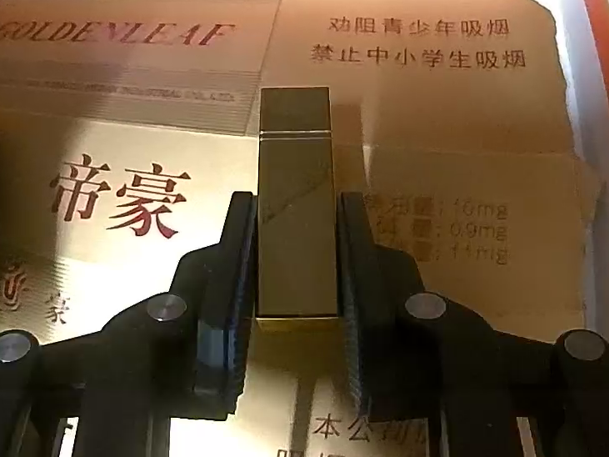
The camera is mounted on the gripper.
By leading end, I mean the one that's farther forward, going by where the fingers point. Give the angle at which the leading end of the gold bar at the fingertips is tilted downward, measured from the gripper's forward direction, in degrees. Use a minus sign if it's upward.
-38
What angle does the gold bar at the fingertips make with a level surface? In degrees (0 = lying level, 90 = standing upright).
0°
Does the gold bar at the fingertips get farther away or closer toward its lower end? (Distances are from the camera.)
closer
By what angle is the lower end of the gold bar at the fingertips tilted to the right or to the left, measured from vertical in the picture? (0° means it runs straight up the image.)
0°
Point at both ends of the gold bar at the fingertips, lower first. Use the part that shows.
(x=295, y=317) and (x=296, y=87)
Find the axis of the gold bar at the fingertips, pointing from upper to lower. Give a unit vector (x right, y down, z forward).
x=0.00, y=0.94, z=-0.34
